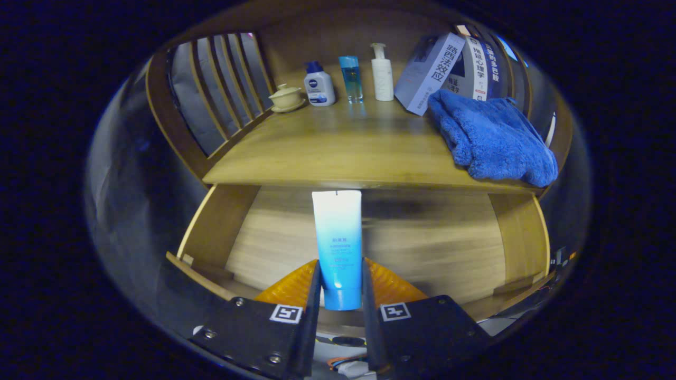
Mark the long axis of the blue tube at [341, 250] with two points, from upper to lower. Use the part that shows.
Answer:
[338, 190] and [344, 310]
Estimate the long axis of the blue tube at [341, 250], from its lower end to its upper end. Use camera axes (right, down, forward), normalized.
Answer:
x=-0.04, y=-0.97, z=0.22
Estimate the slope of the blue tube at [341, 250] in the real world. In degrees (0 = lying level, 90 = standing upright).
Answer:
26 degrees
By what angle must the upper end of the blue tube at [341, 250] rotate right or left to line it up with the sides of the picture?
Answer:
Turn it right by 3 degrees
